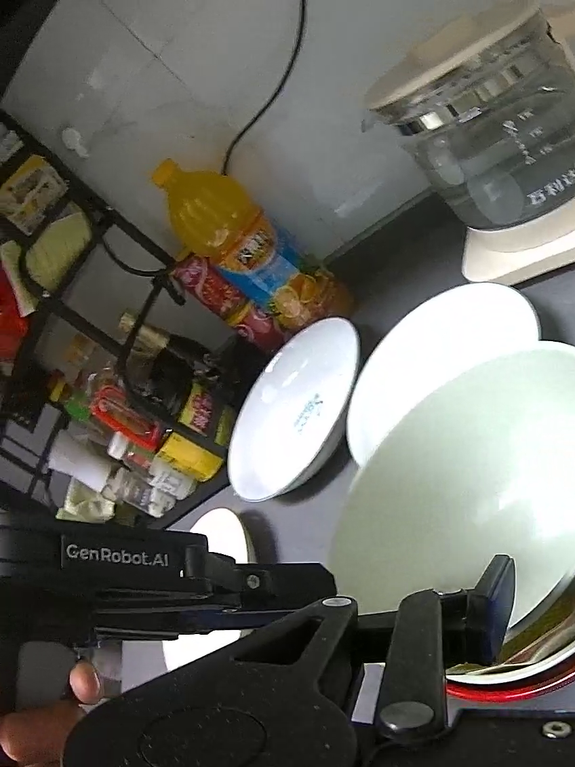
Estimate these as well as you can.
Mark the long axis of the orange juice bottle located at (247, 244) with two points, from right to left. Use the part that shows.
(336, 328) and (162, 160)
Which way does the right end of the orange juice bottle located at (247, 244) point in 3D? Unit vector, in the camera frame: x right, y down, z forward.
x=0.75, y=0.56, z=0.34
